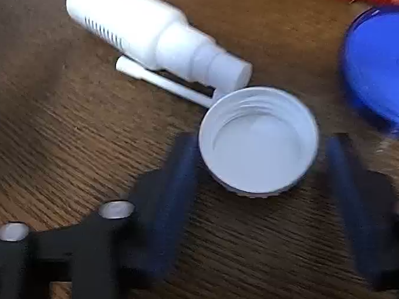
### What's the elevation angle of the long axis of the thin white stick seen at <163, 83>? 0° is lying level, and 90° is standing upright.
0°

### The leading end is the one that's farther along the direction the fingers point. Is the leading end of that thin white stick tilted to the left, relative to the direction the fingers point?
yes

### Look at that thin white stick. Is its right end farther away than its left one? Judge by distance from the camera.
no

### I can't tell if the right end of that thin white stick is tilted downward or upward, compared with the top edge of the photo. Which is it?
downward

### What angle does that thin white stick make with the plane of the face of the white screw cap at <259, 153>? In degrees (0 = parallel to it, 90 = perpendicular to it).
2°

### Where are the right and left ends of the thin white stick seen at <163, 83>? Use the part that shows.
<211, 104> and <116, 62>

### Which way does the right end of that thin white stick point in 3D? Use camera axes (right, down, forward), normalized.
[0.87, 0.40, -0.29]

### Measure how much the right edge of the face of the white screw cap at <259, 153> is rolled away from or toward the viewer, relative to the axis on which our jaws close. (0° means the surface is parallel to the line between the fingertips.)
2° toward the viewer

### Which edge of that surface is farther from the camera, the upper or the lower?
the upper edge

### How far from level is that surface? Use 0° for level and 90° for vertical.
5°

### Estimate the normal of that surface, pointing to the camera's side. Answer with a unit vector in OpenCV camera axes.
[-0.18, -0.36, -0.92]

